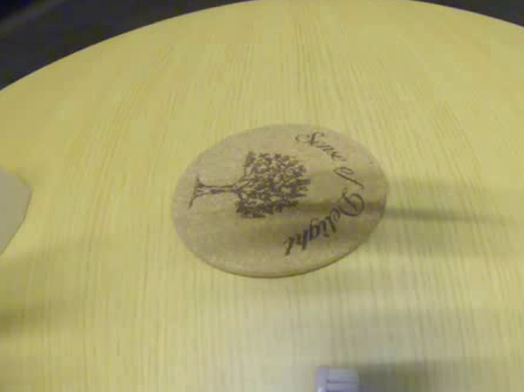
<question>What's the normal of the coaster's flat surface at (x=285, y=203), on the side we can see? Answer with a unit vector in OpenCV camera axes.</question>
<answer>(-0.17, -0.57, -0.80)</answer>
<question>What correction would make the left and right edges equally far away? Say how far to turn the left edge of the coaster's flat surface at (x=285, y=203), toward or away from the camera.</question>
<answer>turn it toward the camera by 8°</answer>
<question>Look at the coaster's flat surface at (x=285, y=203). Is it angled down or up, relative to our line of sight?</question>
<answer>up</answer>
